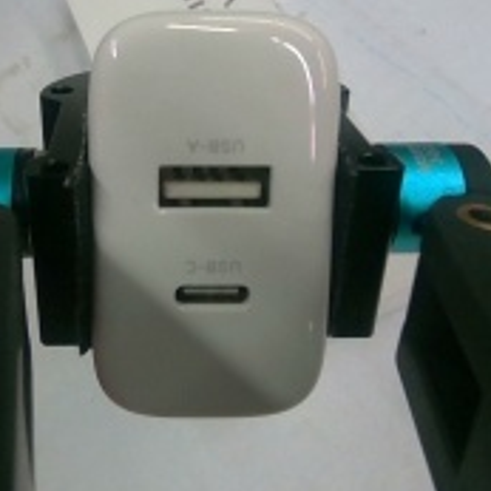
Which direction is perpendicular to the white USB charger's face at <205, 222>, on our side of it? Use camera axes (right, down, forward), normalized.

(0.12, 0.29, -0.95)

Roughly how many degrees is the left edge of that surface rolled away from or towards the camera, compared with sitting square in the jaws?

3 degrees away from the camera

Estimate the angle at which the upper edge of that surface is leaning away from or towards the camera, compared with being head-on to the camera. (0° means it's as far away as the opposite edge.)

15 degrees towards the camera

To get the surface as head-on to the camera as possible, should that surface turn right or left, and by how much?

turn it 4 degrees left

